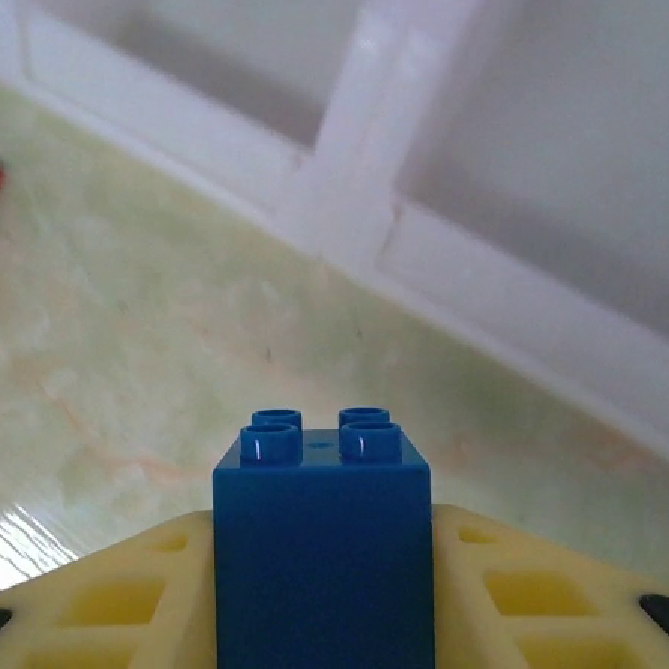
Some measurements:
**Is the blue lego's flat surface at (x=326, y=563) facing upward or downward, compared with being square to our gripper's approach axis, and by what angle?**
Up by 27 degrees

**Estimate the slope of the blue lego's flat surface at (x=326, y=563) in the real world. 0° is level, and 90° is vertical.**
9 degrees

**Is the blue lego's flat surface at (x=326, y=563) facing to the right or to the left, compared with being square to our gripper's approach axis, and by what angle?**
Right by 2 degrees

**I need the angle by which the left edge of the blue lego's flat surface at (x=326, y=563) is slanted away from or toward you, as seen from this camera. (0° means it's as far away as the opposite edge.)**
Toward by 3 degrees

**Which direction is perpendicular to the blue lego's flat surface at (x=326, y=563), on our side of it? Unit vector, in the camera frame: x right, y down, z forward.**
[0.06, 0.01, -1.00]

